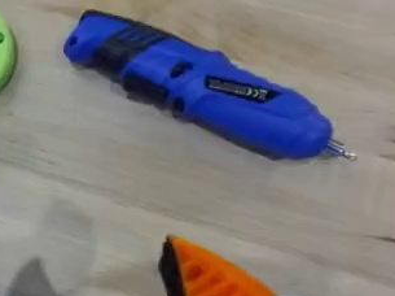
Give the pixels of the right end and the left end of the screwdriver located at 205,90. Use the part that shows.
354,160 and 72,27
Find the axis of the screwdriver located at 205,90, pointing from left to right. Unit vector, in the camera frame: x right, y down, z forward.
(0.88, 0.47, 0.02)
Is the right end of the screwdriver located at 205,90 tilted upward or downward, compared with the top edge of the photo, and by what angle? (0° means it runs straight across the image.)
25° down
